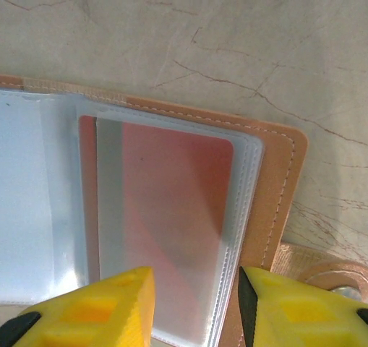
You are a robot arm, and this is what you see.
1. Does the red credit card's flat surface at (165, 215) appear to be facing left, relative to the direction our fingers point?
Yes
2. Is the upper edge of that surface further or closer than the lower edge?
Closer
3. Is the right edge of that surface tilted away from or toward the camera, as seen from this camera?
Toward
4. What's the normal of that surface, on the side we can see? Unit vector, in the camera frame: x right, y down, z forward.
x=-0.26, y=0.33, z=-0.91
